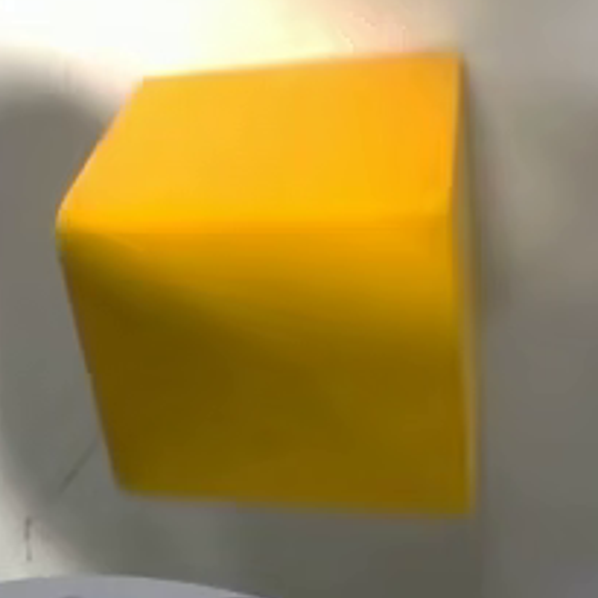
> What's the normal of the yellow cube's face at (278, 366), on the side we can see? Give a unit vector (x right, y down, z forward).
x=-0.15, y=0.54, z=-0.83
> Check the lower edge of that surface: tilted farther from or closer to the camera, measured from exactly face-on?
Farther from the camera
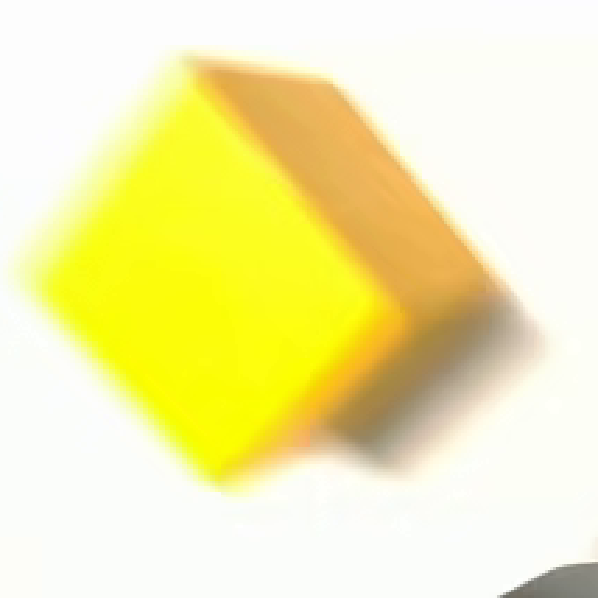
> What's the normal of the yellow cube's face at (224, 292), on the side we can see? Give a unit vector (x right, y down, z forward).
x=-0.47, y=0.15, z=-0.87
